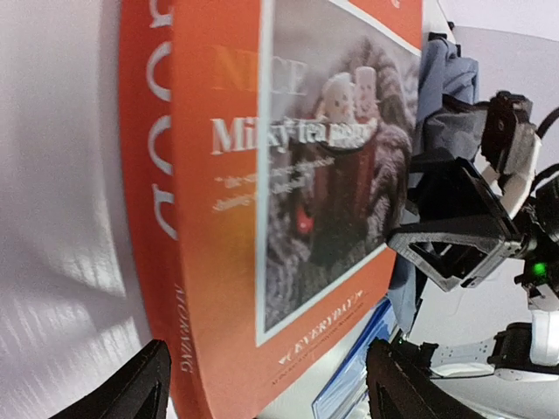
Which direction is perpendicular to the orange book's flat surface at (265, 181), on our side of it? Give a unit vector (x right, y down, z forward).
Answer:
[0.75, 0.25, -0.61]
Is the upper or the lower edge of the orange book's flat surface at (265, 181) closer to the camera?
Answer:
the upper edge
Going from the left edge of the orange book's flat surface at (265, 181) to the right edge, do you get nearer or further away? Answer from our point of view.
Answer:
further away
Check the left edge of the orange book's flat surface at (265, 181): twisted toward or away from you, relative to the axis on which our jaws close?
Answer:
toward me
